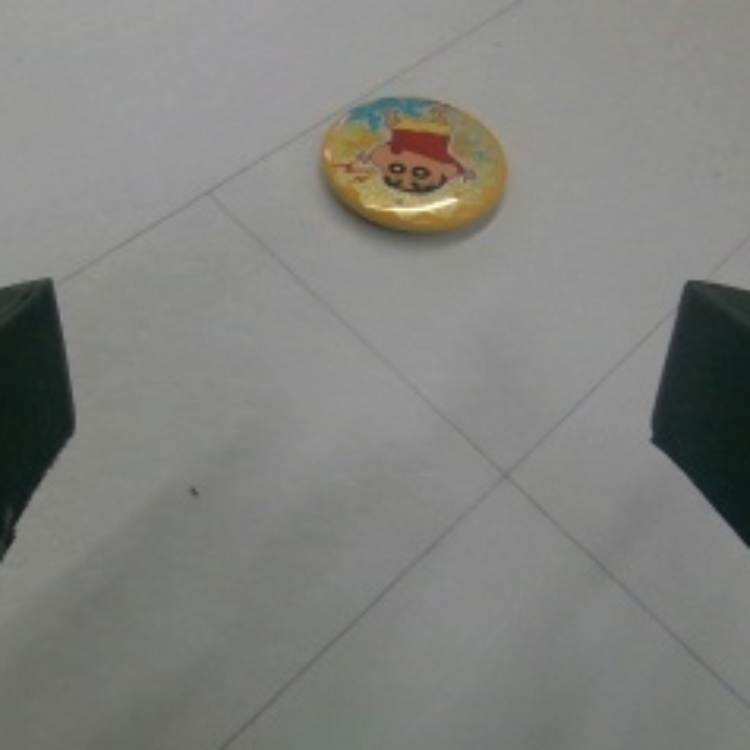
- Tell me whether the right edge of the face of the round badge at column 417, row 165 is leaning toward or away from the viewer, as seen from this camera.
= away
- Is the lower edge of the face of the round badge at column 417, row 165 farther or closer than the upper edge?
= closer
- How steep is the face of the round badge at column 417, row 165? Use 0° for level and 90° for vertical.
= 0 degrees
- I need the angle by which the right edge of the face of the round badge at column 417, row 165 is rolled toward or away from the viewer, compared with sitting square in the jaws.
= 2 degrees away
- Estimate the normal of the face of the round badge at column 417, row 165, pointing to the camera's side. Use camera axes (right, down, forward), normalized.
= x=0.11, y=-0.47, z=-0.88
